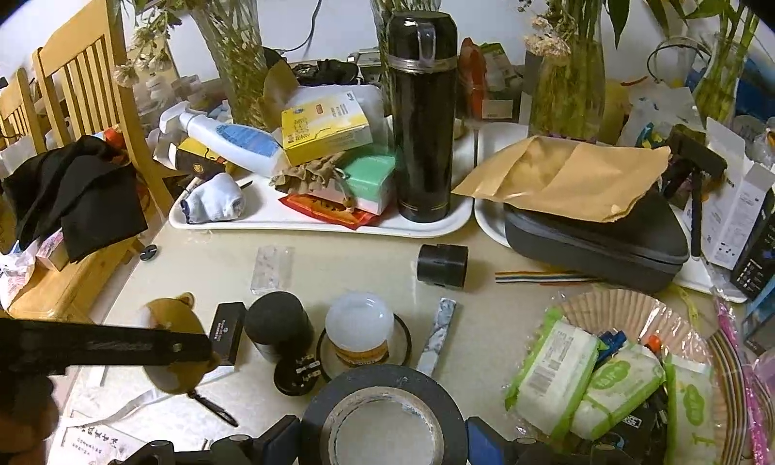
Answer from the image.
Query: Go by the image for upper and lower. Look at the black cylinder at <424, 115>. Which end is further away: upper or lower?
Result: Lower.
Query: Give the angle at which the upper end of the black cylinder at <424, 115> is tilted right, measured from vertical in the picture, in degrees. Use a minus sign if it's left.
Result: 0
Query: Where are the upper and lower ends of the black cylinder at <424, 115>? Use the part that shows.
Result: <422, 11> and <423, 222>
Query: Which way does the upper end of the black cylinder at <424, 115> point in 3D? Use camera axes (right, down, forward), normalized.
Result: (-0.06, -0.69, -0.72)
